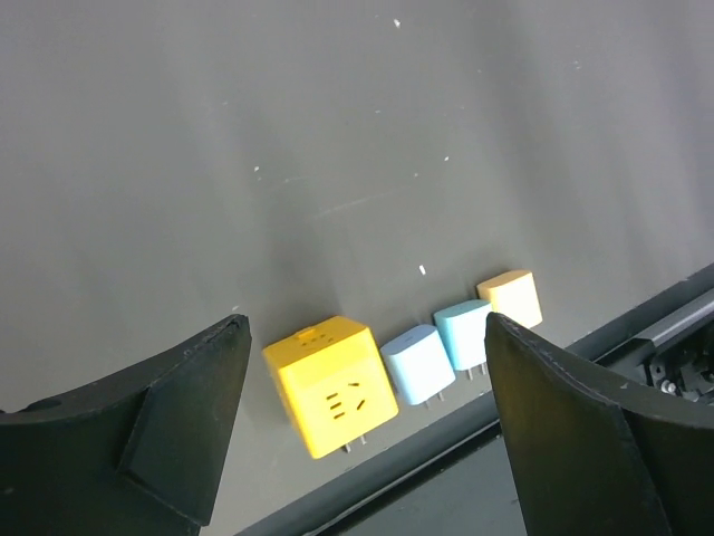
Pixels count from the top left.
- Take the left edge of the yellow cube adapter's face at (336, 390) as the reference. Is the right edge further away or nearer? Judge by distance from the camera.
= Further away
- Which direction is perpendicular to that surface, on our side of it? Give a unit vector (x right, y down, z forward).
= [0.36, 0.00, -0.93]
